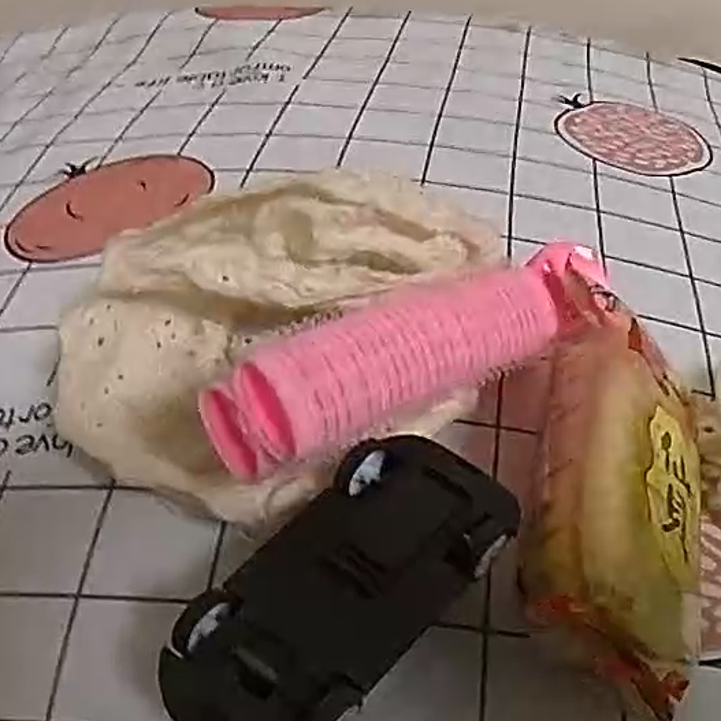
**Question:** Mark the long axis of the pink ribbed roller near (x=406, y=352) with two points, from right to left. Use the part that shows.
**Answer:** (x=607, y=279) and (x=214, y=445)

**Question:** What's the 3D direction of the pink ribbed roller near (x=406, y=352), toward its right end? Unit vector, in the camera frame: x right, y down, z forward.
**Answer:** x=0.66, y=-0.29, z=0.69

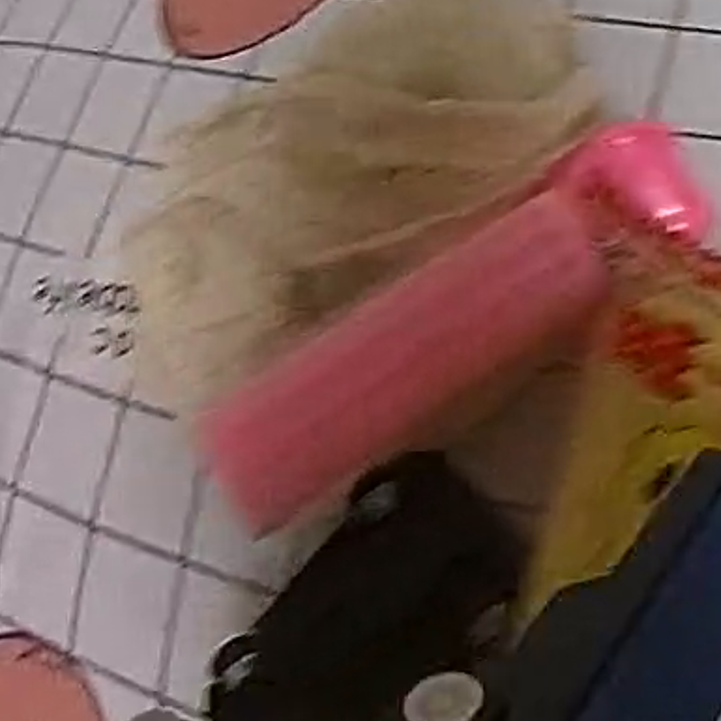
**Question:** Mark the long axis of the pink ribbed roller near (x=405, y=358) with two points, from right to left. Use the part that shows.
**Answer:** (x=591, y=225) and (x=228, y=496)

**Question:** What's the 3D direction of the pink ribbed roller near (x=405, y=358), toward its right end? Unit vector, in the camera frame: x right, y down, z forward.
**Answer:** x=0.82, y=-0.56, z=0.14

